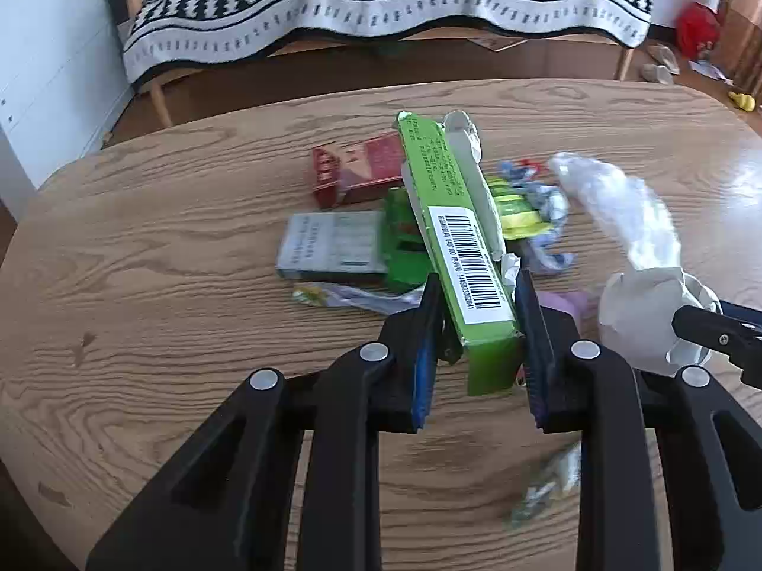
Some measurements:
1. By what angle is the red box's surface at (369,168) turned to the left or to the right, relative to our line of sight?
Left by 9 deg.
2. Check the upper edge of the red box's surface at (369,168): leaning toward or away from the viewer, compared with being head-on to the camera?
Away.
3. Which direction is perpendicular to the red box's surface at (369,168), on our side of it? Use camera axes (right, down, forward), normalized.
x=-0.12, y=-0.43, z=-0.90
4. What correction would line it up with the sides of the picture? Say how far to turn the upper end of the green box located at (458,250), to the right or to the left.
Turn it right by 18 deg.
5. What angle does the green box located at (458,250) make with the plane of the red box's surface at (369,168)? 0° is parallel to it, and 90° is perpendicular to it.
3 deg.
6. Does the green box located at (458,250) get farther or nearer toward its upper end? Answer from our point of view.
Farther.
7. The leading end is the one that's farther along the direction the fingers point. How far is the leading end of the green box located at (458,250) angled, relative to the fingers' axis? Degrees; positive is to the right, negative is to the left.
-19
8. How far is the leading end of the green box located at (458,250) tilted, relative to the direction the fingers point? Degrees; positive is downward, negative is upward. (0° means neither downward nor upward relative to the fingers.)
-33
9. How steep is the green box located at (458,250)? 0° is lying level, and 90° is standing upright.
1 deg.
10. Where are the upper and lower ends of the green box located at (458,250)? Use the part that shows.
(414,109) and (506,388)
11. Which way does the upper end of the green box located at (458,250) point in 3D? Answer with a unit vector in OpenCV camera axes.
x=-0.14, y=-0.86, z=0.49
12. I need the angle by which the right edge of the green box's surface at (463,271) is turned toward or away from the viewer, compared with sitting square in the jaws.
Away by 8 deg.
